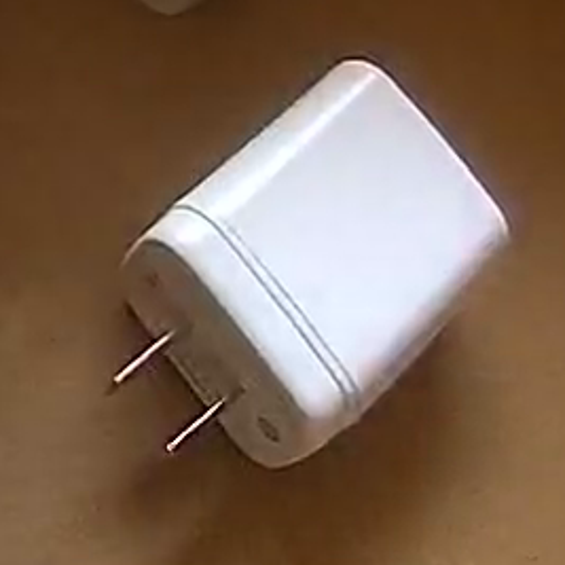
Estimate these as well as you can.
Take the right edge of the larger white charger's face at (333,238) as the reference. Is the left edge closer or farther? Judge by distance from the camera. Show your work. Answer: Normal (right, down, forward): x=0.39, y=-0.30, z=-0.87
Result: closer
